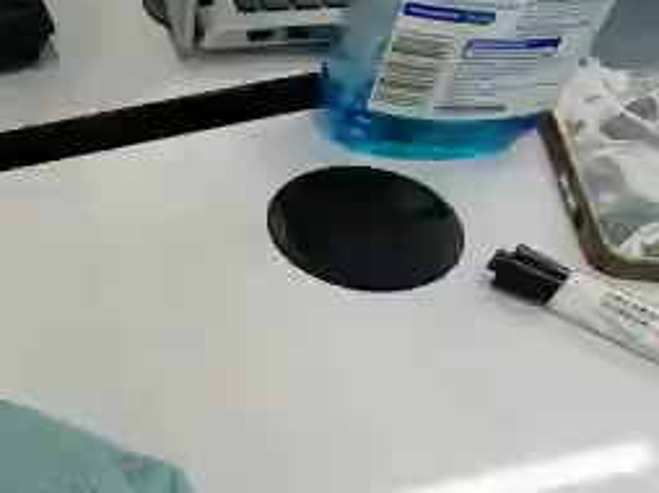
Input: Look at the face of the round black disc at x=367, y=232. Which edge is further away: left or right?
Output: right
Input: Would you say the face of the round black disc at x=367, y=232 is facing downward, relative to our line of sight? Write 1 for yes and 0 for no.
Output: 0
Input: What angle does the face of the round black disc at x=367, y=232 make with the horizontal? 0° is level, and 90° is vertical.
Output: 1°
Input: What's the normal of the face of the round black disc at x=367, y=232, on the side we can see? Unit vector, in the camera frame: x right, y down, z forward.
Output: x=0.28, y=-0.75, z=-0.60
